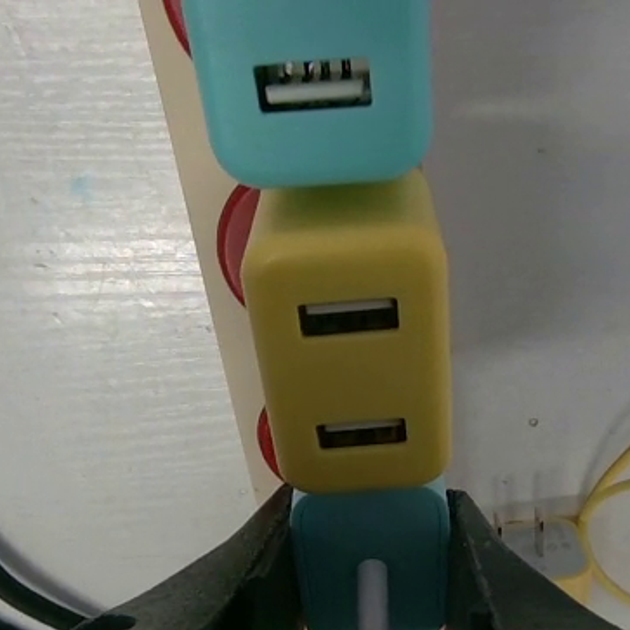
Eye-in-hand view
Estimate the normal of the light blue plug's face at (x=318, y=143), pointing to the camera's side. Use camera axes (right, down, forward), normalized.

[-0.09, 0.48, -0.87]

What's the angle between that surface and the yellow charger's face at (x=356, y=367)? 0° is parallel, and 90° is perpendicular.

2°

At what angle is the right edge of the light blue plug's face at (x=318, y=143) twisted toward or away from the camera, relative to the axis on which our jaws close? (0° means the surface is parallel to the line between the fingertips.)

Away by 2°

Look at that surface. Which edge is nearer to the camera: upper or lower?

Upper

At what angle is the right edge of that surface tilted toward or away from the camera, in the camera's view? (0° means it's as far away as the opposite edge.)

Toward by 5°

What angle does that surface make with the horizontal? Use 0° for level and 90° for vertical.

4°

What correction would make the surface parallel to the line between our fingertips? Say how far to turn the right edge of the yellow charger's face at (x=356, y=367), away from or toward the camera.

Turn it toward the camera by 4°

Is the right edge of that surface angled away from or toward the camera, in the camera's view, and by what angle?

Toward by 1°

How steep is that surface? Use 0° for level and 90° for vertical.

4°

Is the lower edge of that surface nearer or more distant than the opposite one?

More distant

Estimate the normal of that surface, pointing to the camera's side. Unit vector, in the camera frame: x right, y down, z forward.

[-0.06, 0.50, -0.86]

